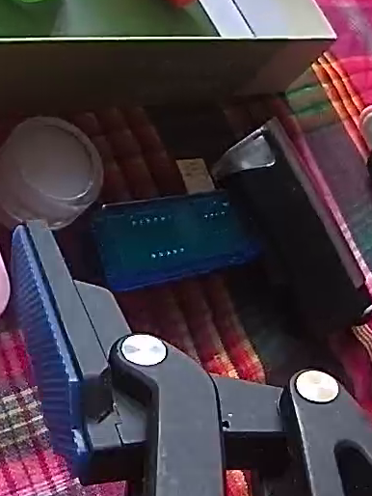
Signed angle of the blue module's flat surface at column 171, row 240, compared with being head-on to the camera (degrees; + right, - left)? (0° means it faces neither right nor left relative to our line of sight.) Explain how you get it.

Normal (right, down, forward): x=0.60, y=-0.32, z=-0.74
Result: 38

